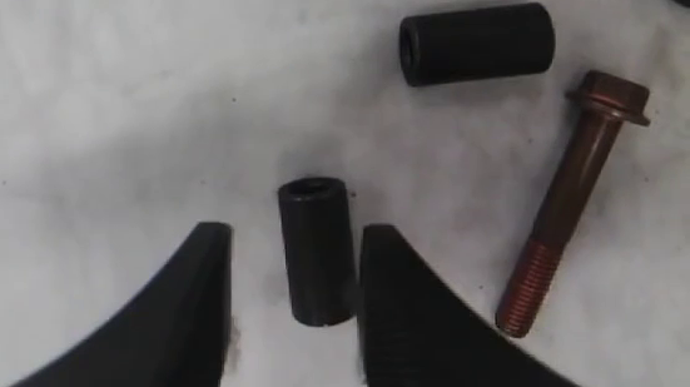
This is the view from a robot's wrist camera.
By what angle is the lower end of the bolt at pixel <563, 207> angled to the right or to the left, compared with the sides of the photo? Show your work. Ends: lower <508, 335>; upper <619, 77>
Result: to the left by 23 deg
